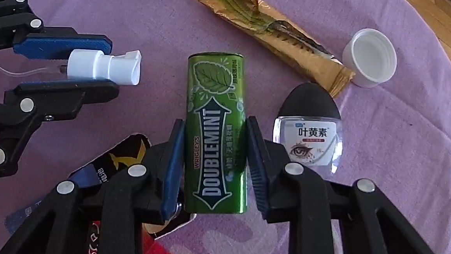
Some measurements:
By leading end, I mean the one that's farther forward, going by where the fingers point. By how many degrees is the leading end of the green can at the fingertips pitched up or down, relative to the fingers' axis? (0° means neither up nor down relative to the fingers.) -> Up by 55°
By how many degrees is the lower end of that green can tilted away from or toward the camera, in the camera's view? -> Toward by 5°
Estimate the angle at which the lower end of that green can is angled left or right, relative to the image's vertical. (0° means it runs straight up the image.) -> Left by 1°
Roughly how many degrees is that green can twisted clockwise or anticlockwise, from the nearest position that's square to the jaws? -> Clockwise by 1°
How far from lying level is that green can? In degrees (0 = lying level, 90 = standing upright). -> 1°
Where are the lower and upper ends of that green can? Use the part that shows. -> (214, 213) and (216, 52)
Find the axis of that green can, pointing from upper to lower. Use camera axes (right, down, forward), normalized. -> [0.00, 1.00, -0.10]
